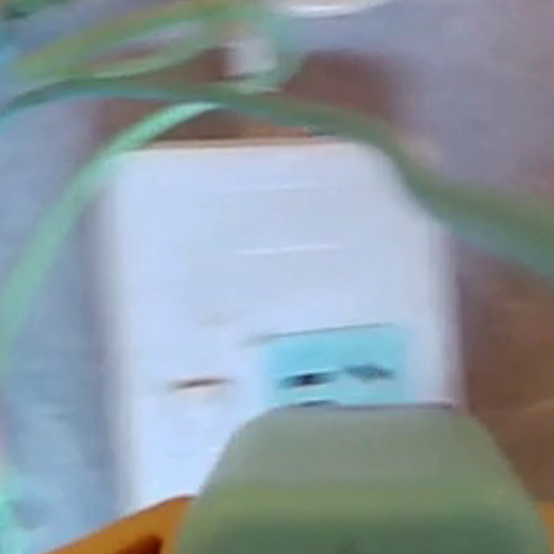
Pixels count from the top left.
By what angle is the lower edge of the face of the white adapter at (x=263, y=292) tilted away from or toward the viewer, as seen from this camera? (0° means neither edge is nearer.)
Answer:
0°
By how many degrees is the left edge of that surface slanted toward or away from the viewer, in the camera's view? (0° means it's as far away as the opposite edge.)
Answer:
6° toward
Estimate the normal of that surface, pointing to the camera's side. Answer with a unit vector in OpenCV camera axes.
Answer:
(0.11, -0.03, -0.99)
